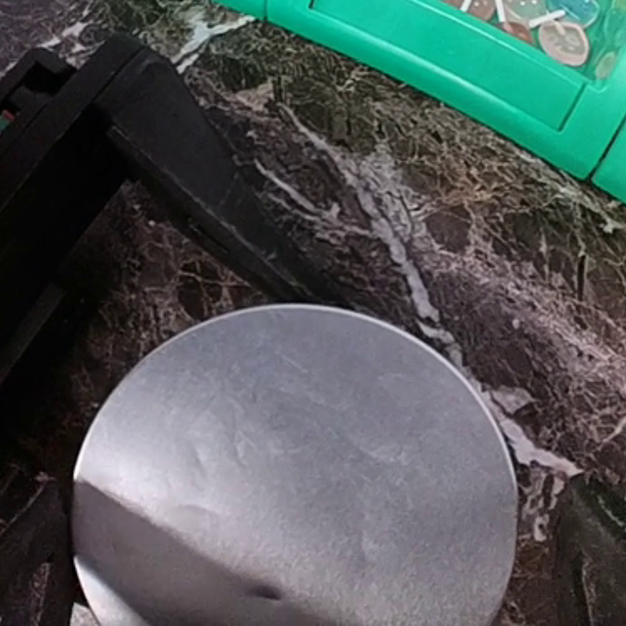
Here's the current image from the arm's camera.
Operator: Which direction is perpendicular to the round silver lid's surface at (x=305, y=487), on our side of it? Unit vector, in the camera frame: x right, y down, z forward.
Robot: (-0.04, -0.25, -0.97)
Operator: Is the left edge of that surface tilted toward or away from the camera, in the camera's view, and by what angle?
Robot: 3 degrees away.
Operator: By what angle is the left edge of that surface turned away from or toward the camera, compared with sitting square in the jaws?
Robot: 2 degrees away.
